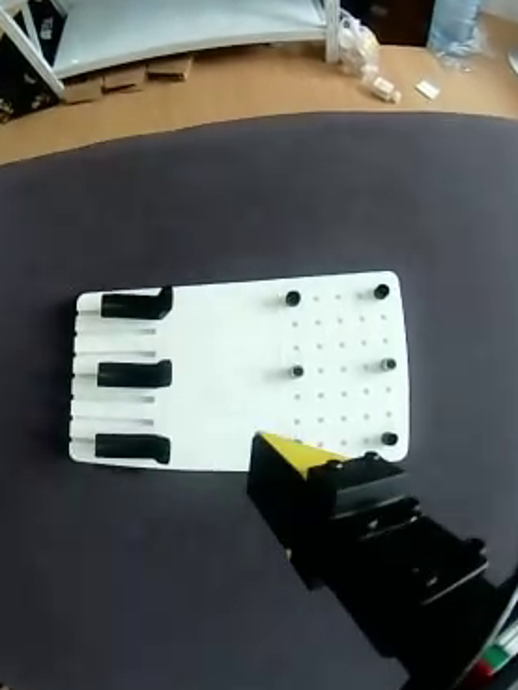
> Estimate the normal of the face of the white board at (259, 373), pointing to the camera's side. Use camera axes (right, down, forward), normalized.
[-0.02, -0.15, -0.99]
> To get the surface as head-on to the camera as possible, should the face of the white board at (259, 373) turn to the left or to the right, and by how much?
Turn it 1° right.
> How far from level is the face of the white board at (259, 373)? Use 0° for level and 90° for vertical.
0°.
